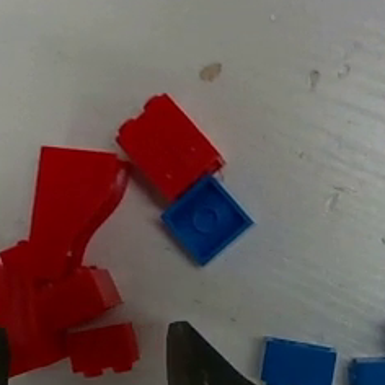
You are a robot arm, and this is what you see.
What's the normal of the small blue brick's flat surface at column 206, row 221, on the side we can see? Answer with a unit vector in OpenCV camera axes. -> (-0.07, -0.05, -1.00)
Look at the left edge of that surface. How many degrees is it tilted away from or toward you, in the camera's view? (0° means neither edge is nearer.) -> away by 3 degrees
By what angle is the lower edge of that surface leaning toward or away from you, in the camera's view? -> 0 degrees
